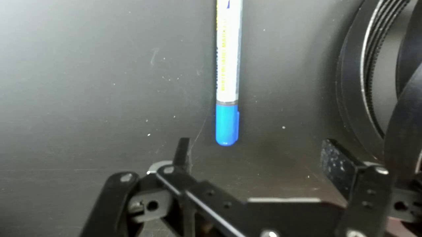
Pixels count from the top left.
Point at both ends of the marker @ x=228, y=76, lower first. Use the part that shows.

x=225, y=146 and x=231, y=0

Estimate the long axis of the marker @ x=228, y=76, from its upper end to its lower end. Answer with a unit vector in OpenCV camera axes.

x=-0.02, y=0.95, z=0.31

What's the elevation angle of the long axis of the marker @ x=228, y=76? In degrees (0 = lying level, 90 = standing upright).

0°.

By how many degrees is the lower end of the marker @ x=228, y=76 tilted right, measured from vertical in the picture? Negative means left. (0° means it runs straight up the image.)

-2

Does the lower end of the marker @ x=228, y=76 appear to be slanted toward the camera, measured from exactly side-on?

No.

